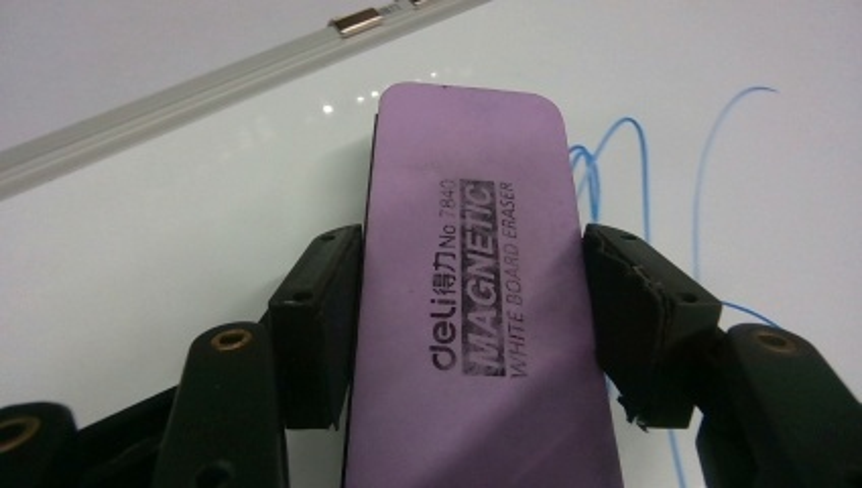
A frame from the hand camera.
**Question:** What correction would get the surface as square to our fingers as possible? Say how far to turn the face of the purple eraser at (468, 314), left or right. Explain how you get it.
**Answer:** Normal (right, down, forward): (0.08, -0.44, -0.89)
Fingers: (0.00, -0.30, 0.95)
Result: Turn it left by 7 deg

